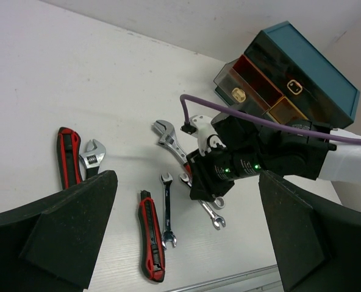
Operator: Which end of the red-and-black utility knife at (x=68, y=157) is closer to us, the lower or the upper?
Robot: Lower.
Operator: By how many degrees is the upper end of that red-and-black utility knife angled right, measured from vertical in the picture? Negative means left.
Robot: -3
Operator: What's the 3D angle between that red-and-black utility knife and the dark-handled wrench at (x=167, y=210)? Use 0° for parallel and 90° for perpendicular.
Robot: 13°.
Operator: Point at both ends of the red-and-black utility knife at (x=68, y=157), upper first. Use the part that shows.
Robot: (x=67, y=127) and (x=70, y=188)
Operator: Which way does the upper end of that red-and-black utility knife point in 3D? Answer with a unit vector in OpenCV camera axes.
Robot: x=-0.23, y=-0.88, z=0.42
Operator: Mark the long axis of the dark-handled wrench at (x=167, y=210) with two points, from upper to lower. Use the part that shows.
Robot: (x=166, y=173) and (x=168, y=249)
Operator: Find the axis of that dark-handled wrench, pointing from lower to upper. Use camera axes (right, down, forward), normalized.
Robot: x=-0.05, y=-0.84, z=0.54
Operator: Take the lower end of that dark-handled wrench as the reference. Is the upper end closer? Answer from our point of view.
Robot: Nope.
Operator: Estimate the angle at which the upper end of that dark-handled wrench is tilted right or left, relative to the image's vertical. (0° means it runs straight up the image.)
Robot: 1° left.
